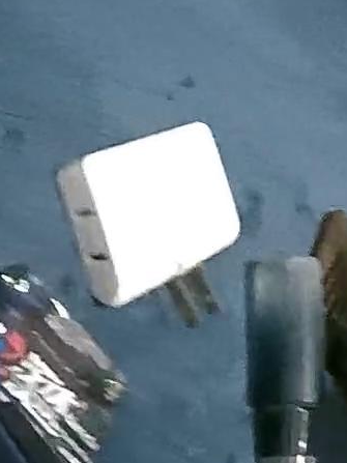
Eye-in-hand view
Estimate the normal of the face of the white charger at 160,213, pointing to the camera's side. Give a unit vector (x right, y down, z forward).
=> (0.76, -0.13, -0.64)
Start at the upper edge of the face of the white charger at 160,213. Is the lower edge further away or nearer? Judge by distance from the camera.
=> Nearer
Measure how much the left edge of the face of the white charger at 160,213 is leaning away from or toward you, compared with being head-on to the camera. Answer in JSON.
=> {"direction": "toward", "degrees": 49}
